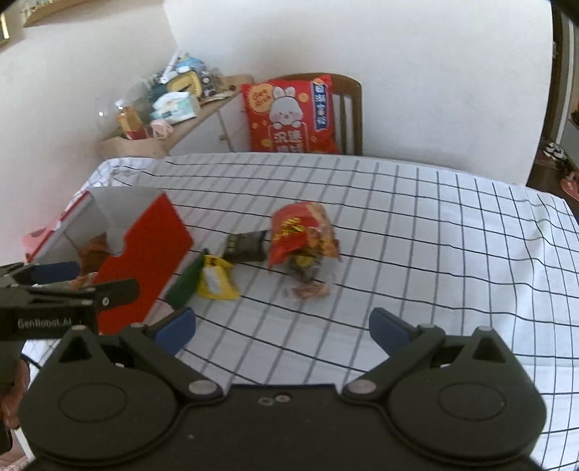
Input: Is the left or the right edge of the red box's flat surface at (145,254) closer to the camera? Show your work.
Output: Normal (right, down, forward): [0.91, 0.13, -0.39]
Result: left
